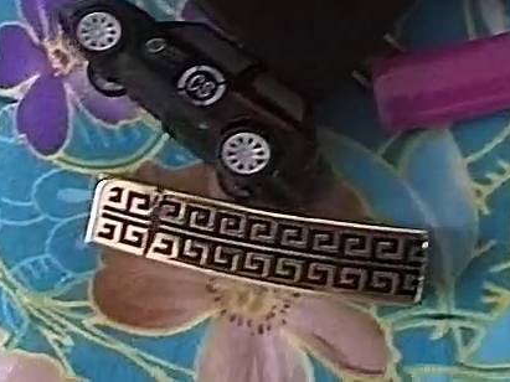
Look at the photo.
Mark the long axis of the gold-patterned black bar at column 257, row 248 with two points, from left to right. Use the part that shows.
column 90, row 205 and column 427, row 273

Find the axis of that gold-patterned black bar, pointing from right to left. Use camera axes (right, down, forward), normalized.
x=-0.97, y=-0.20, z=0.16

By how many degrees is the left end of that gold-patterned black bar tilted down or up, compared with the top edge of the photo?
12 deg up

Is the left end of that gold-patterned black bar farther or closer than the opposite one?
Farther

